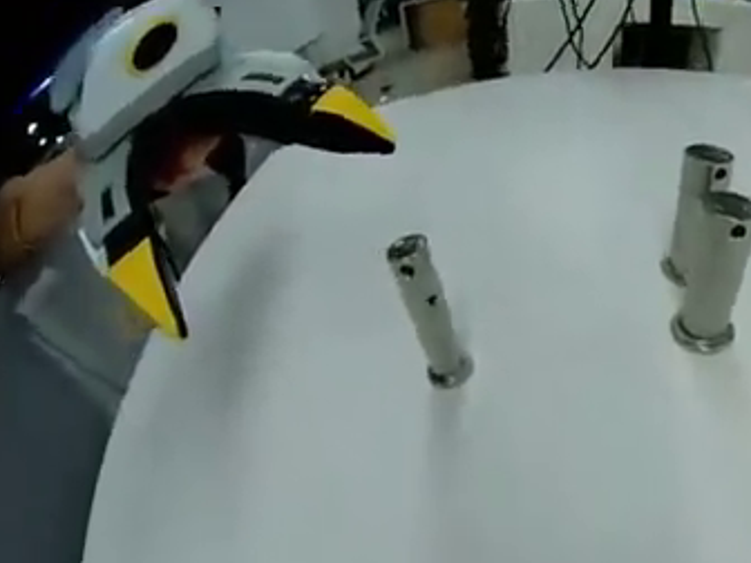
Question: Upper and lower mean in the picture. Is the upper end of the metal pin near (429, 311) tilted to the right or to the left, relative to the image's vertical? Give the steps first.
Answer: Ends: upper (402, 238); lower (458, 385)
Result: To the left

